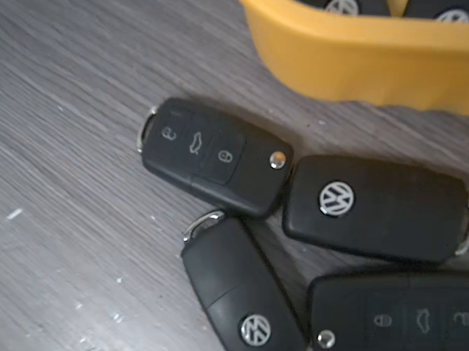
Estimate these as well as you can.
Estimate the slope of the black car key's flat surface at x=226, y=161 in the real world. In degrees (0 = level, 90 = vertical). 0°
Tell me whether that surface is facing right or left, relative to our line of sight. Left
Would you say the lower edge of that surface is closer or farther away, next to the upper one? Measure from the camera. Closer
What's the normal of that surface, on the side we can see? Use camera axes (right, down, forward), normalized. (-0.17, -0.25, -0.95)
